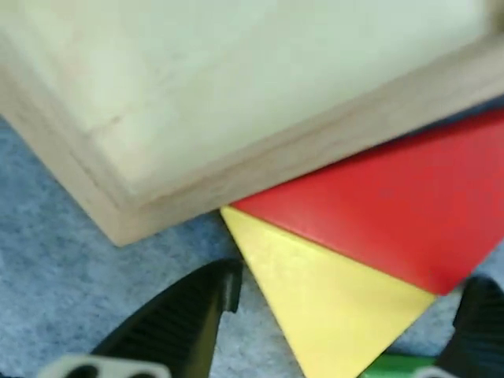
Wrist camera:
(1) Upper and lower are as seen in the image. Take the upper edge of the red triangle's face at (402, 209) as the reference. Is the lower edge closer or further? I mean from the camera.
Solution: Further.
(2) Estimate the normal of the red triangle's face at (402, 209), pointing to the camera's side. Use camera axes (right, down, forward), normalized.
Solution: [-0.11, 0.43, -0.90]
